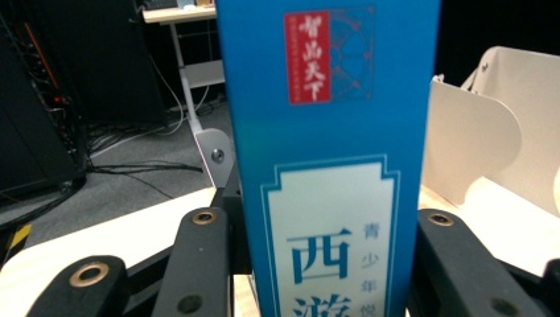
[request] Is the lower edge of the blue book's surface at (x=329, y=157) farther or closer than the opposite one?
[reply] Farther
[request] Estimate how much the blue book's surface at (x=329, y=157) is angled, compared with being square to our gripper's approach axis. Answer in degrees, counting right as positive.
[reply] 3
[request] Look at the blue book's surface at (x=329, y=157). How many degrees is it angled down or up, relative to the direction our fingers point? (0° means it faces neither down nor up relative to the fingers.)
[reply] 4 degrees down
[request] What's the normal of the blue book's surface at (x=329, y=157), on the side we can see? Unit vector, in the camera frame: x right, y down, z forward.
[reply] [0.04, 0.38, -0.92]
